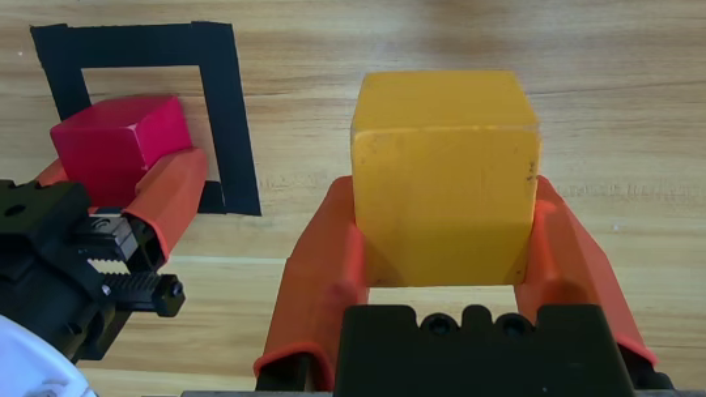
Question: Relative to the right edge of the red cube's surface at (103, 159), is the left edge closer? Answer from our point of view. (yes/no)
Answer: no

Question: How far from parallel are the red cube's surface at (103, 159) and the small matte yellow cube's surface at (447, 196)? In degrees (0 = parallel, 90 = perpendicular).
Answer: 4°

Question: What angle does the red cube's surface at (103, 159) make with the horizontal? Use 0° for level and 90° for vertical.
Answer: 3°

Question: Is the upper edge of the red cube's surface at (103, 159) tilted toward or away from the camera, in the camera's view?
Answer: toward

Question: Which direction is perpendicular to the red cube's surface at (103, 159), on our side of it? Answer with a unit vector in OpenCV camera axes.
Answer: (-0.18, 0.51, -0.84)

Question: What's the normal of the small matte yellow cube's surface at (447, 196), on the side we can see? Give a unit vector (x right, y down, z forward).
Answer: (-0.12, 0.49, -0.86)

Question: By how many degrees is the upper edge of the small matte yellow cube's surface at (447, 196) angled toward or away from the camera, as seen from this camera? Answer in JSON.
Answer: {"direction": "toward", "degrees": 29}

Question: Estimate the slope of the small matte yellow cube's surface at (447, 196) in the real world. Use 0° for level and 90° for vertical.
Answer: 5°

